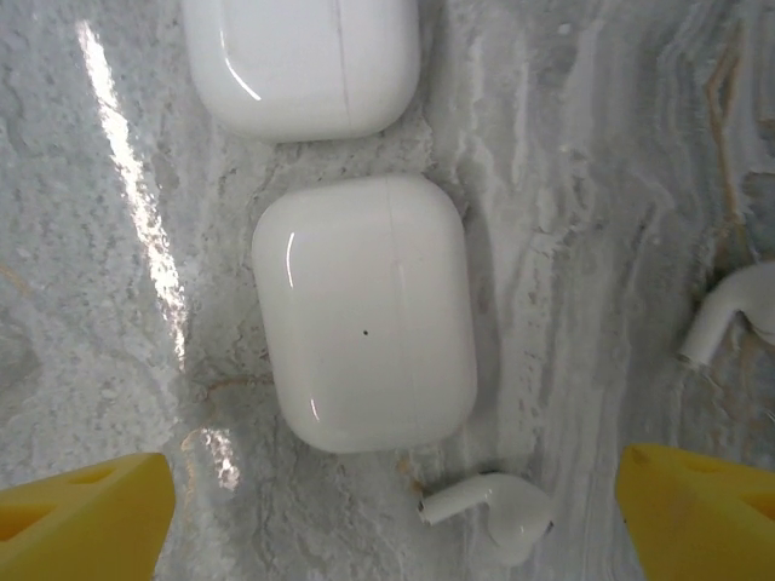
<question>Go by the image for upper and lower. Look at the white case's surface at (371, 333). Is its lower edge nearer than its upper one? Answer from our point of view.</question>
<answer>No.</answer>
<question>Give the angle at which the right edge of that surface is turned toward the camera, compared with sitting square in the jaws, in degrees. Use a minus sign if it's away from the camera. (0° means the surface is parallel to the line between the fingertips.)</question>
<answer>-3</answer>
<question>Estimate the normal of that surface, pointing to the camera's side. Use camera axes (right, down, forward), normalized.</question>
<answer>[0.05, 0.17, -0.98]</answer>
